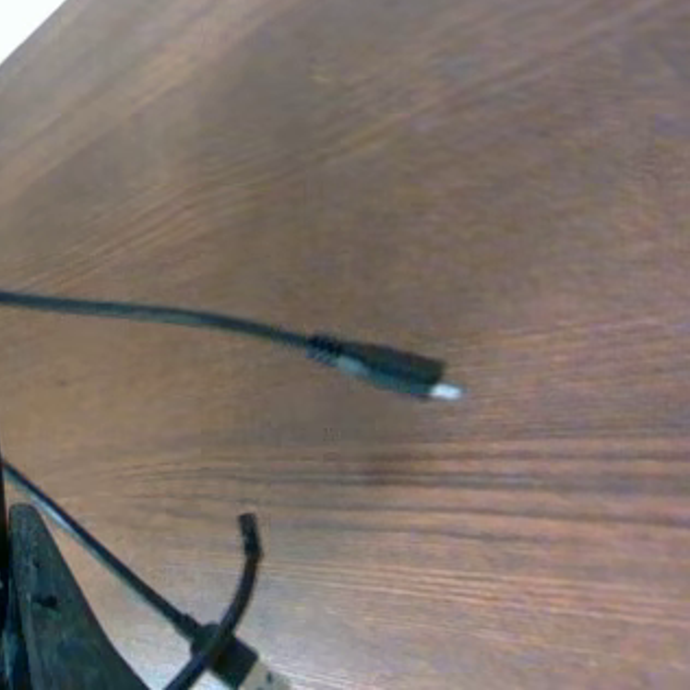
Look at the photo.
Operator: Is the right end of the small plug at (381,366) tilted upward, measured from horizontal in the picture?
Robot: no
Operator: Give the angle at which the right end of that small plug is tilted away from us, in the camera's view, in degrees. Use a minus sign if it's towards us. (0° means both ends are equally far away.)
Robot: -30
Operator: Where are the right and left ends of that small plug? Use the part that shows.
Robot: (463,389) and (307,344)
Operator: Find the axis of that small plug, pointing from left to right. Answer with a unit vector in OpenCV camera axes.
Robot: (0.81, 0.24, -0.54)
